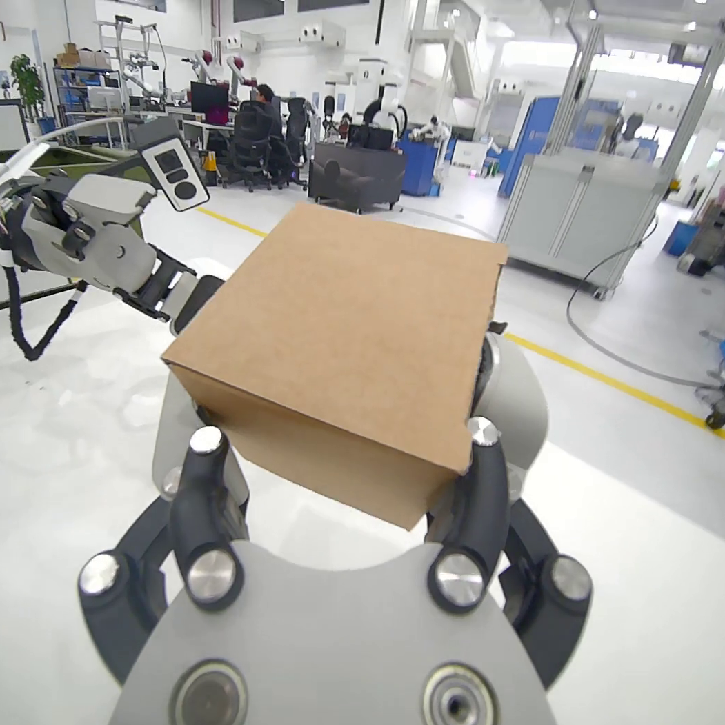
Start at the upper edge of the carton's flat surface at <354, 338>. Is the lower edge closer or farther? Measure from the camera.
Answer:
Closer.
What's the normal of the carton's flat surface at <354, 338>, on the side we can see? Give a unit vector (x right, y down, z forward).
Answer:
x=0.03, y=-0.55, z=-0.83
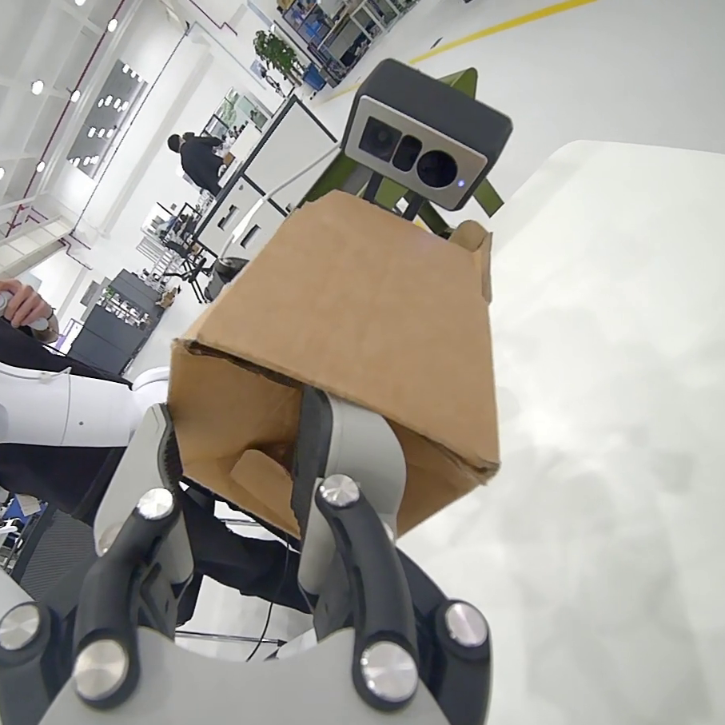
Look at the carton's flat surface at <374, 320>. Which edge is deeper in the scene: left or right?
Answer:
Right.
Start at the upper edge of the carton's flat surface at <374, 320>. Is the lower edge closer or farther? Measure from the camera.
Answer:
Closer.
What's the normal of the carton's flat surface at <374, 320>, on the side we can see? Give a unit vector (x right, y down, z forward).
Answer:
x=0.40, y=-0.63, z=-0.66
